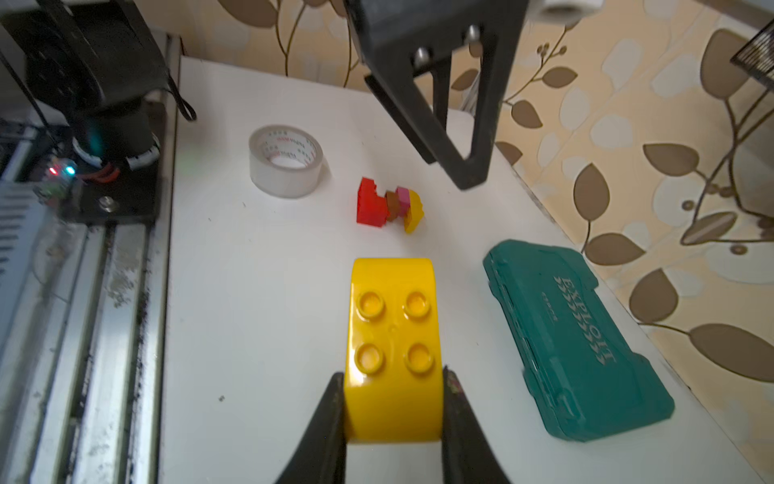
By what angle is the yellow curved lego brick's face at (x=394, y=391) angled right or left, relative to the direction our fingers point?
Right by 1°.
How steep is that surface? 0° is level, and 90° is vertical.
31°.
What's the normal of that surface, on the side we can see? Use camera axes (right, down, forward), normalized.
(-0.02, -0.28, -0.96)
